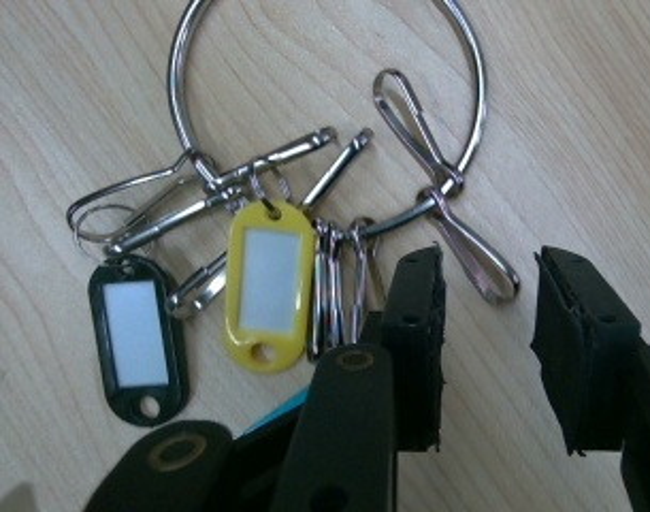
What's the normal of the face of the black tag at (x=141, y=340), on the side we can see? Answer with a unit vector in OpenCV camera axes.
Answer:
x=-0.16, y=0.04, z=-0.99
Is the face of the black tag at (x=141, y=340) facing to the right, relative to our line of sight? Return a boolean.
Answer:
False
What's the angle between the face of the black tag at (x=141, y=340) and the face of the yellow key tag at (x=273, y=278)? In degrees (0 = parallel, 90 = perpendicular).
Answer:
11 deg
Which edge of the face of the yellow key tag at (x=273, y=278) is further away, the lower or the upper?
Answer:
Lower
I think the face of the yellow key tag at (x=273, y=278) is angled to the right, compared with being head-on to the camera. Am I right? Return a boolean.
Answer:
False
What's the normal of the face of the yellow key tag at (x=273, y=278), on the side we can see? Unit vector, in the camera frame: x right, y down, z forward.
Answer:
x=-0.17, y=0.24, z=-0.96
